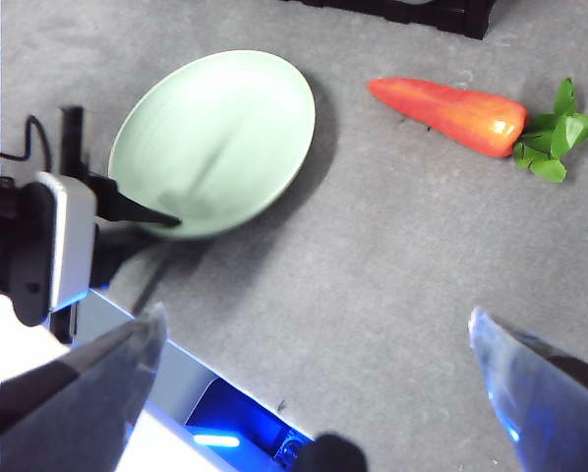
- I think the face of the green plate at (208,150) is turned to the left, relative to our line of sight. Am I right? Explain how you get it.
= Normal (right, down, forward): (-0.34, -0.34, -0.88)
Result: yes
